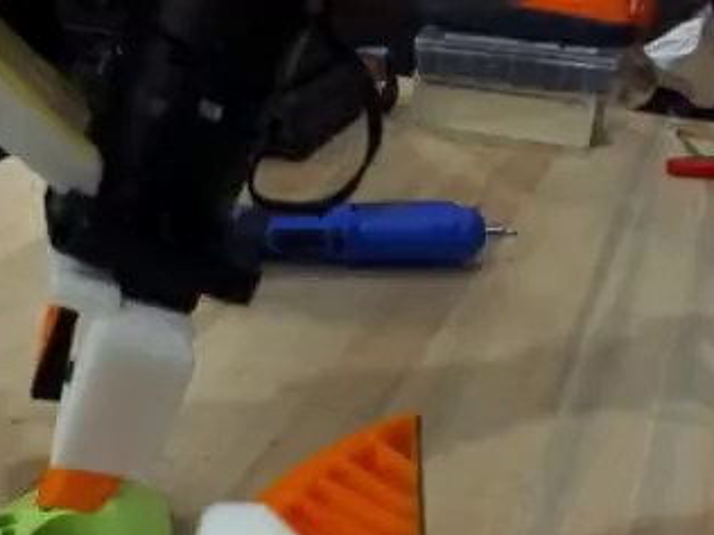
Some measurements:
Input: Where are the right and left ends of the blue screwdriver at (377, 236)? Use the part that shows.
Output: (514, 233) and (238, 239)
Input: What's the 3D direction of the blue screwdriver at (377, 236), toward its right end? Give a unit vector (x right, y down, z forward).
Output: (1.00, -0.03, -0.05)
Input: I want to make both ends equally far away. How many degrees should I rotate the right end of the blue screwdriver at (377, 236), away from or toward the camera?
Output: Turn it 2 deg away from the camera
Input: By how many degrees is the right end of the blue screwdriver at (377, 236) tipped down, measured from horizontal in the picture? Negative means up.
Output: -1
